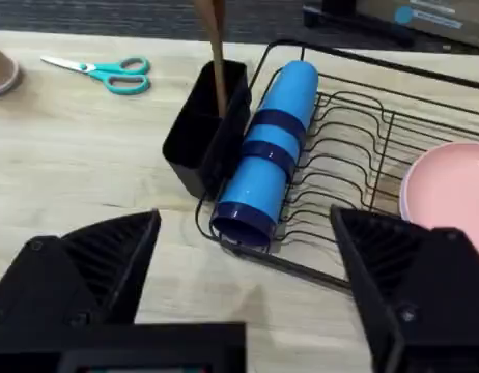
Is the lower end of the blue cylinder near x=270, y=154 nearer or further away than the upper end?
Nearer.
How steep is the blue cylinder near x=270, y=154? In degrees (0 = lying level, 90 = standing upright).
1 degree.
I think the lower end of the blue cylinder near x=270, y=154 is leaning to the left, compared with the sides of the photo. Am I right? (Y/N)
Y
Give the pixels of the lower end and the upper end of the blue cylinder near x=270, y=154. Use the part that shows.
x=239, y=242 and x=303, y=61
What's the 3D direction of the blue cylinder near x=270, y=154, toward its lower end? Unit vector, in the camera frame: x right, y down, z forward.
[-0.32, 0.86, -0.40]
